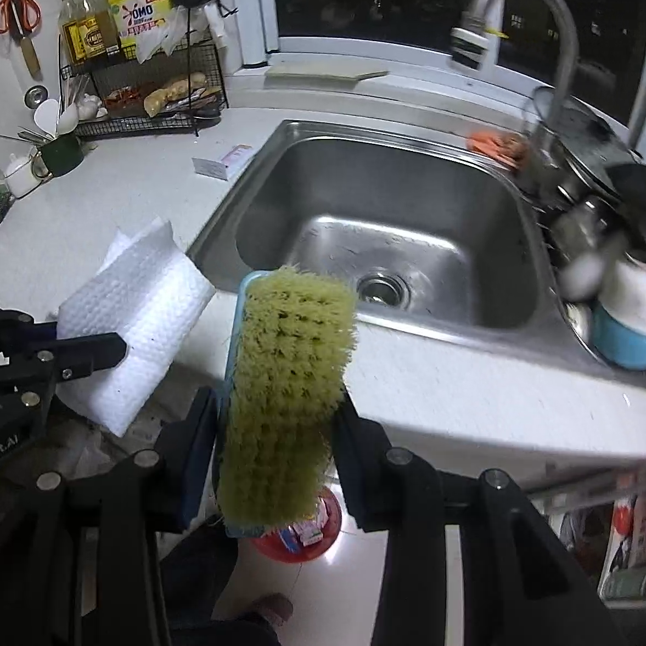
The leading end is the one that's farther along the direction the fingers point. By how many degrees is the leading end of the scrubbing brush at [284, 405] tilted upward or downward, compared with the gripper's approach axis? 72 degrees upward
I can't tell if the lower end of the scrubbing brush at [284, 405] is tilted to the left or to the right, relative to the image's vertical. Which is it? To the left
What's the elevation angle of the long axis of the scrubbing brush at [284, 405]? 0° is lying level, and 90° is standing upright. 31 degrees
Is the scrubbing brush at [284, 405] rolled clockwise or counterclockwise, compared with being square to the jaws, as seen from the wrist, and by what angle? 10 degrees clockwise
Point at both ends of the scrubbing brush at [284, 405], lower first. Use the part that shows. [257, 538] and [308, 270]
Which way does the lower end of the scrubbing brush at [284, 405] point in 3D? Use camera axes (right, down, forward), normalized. (-0.17, 0.99, -0.03)
